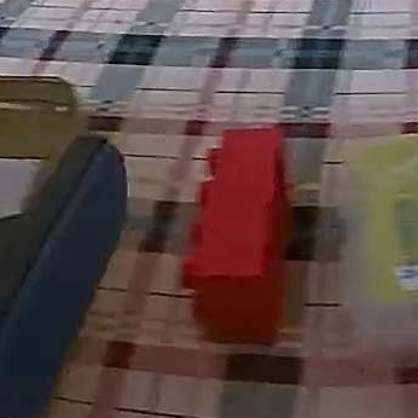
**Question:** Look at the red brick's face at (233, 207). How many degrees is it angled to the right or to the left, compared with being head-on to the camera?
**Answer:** 12 deg left.

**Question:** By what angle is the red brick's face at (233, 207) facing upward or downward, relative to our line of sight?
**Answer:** 46 deg up.

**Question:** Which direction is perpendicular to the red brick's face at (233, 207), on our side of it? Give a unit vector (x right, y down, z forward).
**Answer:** x=-0.16, y=-0.72, z=-0.68

